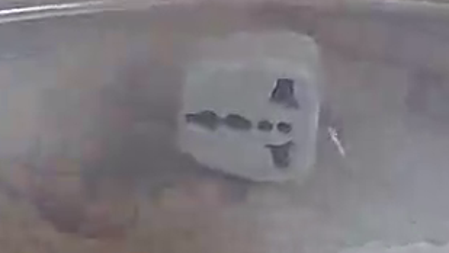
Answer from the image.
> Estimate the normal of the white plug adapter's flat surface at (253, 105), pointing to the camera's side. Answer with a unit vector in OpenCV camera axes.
x=0.53, y=0.51, z=-0.68
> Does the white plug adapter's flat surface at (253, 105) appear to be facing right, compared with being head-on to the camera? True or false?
true
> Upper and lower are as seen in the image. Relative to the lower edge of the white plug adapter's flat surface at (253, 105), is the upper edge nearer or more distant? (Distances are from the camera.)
nearer
